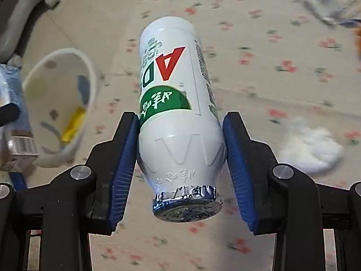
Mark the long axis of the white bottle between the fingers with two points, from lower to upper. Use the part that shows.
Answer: [190, 221] and [167, 16]
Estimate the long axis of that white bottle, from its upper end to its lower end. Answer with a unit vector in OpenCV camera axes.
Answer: (0.10, 0.86, -0.50)
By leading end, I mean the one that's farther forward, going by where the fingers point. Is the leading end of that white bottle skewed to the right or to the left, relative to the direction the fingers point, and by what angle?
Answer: 7° to the left
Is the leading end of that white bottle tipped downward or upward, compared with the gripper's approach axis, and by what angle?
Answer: 27° upward
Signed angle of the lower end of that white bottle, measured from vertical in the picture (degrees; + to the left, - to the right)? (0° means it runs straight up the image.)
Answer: -6
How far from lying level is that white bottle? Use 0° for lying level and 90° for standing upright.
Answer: 13°
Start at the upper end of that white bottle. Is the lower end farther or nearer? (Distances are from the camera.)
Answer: nearer
